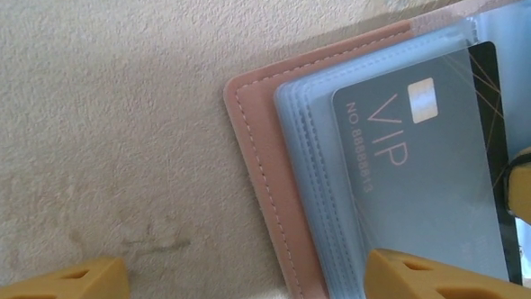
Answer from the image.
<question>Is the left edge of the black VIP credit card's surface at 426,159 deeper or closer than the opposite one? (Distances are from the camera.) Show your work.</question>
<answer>Normal (right, down, forward): [0.24, 0.19, -0.95]
Result: Closer.</answer>
